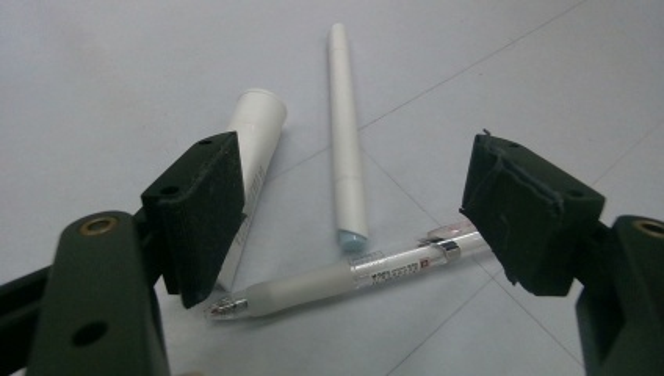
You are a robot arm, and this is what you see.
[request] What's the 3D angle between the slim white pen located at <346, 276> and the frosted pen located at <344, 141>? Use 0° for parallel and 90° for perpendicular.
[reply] 77 deg.
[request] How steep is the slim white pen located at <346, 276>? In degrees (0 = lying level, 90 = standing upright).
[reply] 1 deg.
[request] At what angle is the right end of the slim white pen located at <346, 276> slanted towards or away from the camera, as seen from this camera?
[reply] 7 deg away.
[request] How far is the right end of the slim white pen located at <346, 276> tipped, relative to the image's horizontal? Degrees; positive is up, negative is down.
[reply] 15
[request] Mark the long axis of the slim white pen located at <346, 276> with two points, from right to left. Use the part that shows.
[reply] <483, 238> and <206, 314>
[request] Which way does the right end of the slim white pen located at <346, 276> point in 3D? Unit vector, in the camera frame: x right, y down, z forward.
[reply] (0.96, -0.23, 0.13)
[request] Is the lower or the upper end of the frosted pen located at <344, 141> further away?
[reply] Upper.
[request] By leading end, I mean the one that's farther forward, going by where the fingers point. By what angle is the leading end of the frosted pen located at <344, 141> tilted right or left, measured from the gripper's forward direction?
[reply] 2 deg left.
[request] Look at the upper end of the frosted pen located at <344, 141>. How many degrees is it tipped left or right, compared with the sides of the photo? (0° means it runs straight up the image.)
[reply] 4 deg left.
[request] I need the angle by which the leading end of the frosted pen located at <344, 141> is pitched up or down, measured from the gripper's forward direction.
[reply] 36 deg up.
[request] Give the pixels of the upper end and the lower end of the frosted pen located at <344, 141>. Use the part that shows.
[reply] <335, 24> and <353, 250>
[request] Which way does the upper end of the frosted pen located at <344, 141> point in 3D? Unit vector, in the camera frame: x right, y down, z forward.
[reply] (-0.03, -0.81, 0.59)
